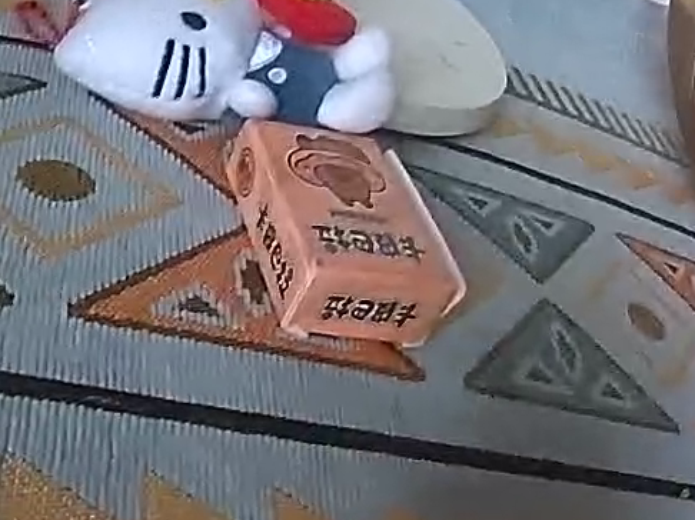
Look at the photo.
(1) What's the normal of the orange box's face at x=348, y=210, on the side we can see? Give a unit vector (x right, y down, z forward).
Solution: (0.42, -0.70, -0.57)
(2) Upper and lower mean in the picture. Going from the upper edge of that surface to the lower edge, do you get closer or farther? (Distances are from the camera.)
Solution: closer
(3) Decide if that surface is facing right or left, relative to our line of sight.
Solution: right
